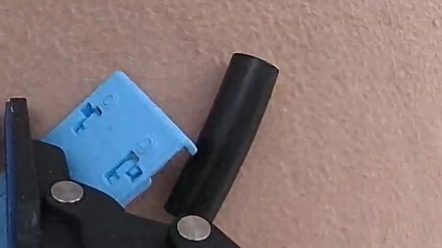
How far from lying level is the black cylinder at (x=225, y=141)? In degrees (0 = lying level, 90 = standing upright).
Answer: 3 degrees
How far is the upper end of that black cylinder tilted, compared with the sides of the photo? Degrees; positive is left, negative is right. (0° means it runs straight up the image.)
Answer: -24
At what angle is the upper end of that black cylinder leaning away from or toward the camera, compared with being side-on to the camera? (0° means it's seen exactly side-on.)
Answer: 4 degrees toward the camera
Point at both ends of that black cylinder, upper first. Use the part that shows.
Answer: (x=257, y=57) and (x=185, y=221)
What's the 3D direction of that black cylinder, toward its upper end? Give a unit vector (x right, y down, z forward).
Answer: [0.38, -0.92, -0.03]
